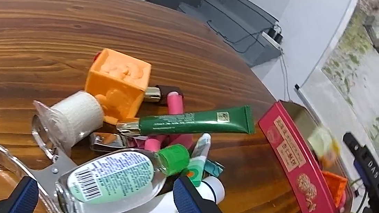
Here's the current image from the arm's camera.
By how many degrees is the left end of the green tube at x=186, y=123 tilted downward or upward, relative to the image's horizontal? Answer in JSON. {"direction": "down", "degrees": 5}
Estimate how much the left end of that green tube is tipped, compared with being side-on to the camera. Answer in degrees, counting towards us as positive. -7
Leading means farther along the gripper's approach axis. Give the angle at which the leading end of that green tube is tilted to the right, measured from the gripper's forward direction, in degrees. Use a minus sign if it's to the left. -63
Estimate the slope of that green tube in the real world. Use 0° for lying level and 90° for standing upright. 37°.
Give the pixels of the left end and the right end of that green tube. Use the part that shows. x=116, y=129 and x=254, y=117
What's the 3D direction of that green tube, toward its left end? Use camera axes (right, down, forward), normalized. x=-0.99, y=0.10, z=0.09
